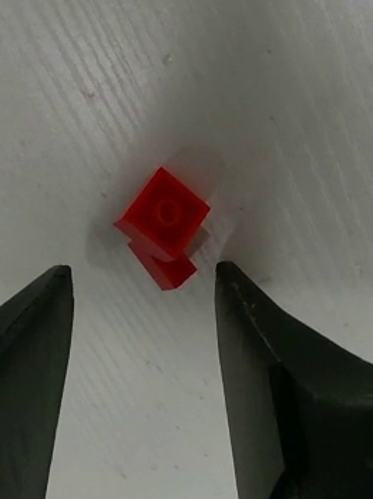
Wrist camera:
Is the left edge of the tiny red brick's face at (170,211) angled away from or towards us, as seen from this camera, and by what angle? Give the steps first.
Normal (right, down, forward): x=0.06, y=0.15, z=-0.99
Result: 2° towards

